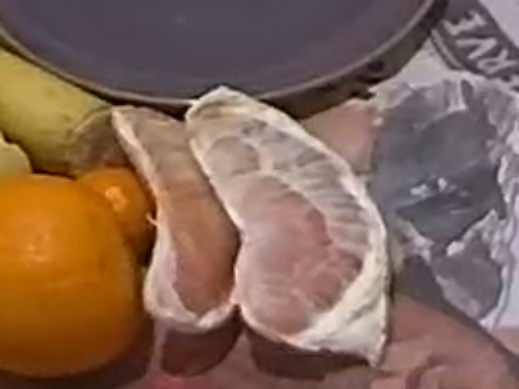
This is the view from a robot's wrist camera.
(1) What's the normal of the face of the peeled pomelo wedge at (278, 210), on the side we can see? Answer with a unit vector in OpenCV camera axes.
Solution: [0.18, -0.68, -0.71]
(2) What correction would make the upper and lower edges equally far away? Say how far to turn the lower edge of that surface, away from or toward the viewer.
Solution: turn it away from the viewer by 43°
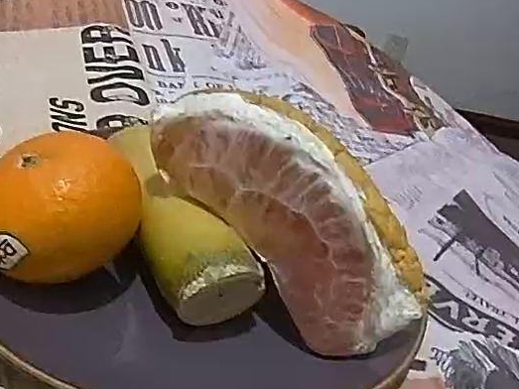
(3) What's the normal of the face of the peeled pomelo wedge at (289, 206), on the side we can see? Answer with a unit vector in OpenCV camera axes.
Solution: [-0.46, 0.21, -0.86]
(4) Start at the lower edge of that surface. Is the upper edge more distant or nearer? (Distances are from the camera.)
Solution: nearer
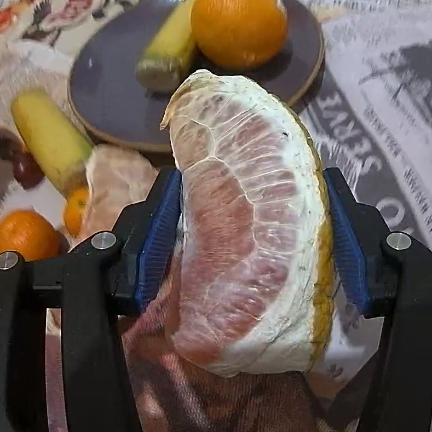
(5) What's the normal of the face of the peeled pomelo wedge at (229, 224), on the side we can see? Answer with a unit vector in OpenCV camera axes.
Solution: [-0.38, -0.31, -0.87]
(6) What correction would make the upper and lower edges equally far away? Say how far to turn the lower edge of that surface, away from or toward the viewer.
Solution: turn it away from the viewer by 17°
